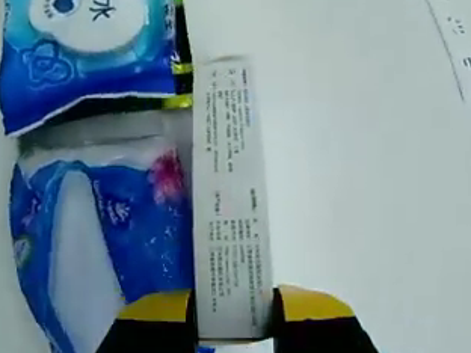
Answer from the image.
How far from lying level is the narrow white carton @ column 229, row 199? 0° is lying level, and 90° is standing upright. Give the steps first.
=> Ends: lower column 237, row 339; upper column 223, row 58
Axis, upper to lower (right, down, forward): [0.05, 0.94, -0.35]
Up: [0.15, -0.09, -0.99]
Result: 16 degrees
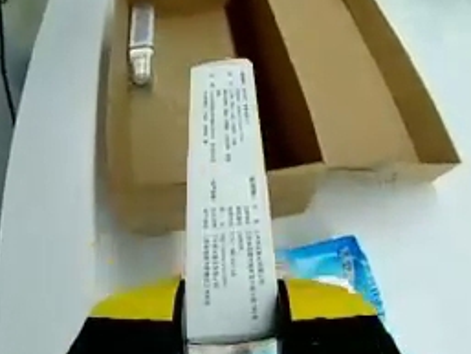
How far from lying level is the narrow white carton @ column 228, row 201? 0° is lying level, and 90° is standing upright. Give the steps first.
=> Ends: lower column 233, row 342; upper column 223, row 59
Axis, upper to lower (right, down, forward): [0.04, 0.88, -0.47]
Up: [0.04, -0.45, -0.89]
Result: 1 degree
